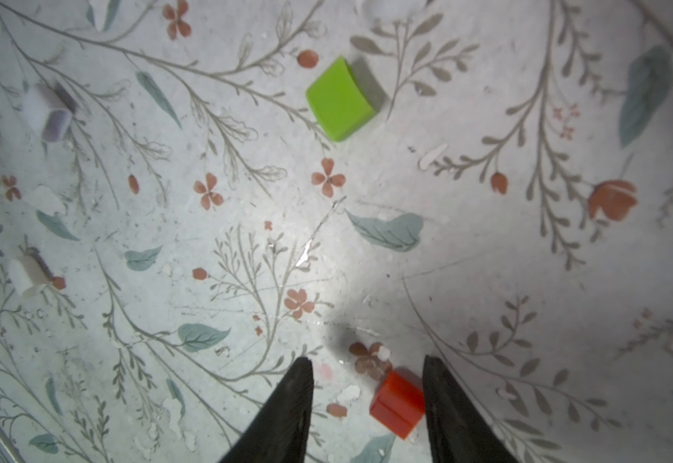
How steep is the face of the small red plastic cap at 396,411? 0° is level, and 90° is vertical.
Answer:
3 degrees
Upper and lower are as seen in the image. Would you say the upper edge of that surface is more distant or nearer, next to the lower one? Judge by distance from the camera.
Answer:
nearer
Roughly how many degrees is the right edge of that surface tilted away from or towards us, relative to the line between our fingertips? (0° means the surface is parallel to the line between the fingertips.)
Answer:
12 degrees towards
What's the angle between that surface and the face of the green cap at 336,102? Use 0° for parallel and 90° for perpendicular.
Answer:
4 degrees
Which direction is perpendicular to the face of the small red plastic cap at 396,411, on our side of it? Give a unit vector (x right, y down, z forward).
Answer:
[-0.32, 0.15, -0.93]
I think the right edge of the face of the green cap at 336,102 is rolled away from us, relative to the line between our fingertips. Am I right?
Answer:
no
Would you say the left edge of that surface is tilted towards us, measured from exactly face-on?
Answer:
no
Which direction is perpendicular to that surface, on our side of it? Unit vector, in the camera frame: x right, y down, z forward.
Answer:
[-0.37, 0.20, -0.91]
